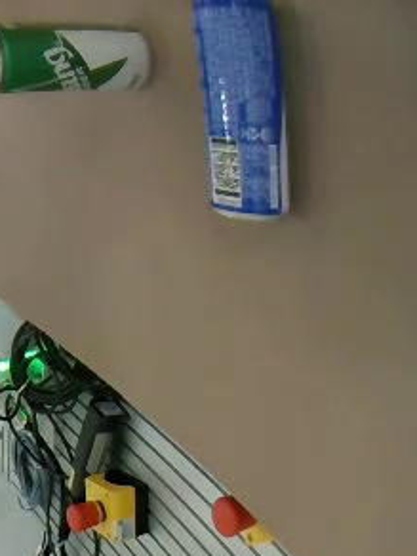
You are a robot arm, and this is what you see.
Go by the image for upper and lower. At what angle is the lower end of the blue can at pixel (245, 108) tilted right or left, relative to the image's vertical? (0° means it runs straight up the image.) 5° right
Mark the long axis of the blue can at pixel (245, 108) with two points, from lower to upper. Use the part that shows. (251, 218) and (231, 0)
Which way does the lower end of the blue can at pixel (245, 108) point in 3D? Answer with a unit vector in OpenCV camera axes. (-0.03, 0.96, 0.26)
